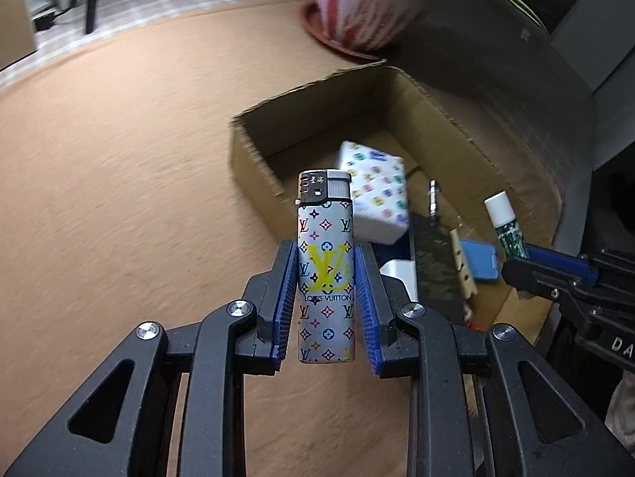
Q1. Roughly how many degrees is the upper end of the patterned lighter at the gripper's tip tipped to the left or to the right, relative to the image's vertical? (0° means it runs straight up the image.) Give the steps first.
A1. Ends: upper column 323, row 170; lower column 329, row 362
Result: 2° left.

